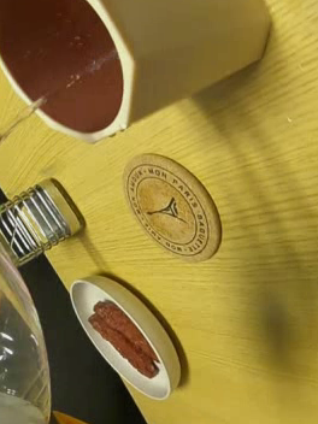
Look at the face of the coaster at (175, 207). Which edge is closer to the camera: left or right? right
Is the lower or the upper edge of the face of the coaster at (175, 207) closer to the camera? upper
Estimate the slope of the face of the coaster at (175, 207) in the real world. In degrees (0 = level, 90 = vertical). 1°
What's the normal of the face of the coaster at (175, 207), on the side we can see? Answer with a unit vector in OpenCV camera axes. (-0.72, 0.46, -0.53)
